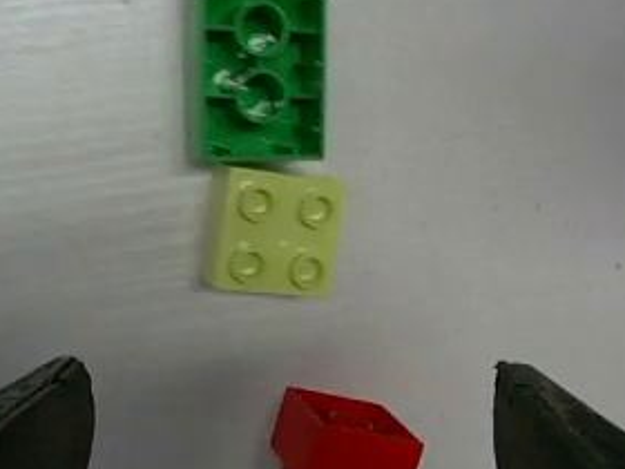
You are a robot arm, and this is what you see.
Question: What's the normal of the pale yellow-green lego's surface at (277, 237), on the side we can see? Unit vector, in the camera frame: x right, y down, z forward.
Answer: (0.28, 0.18, -0.94)

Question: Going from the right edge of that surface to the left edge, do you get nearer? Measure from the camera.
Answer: yes

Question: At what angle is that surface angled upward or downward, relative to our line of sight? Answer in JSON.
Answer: {"direction": "down", "degrees": 11}

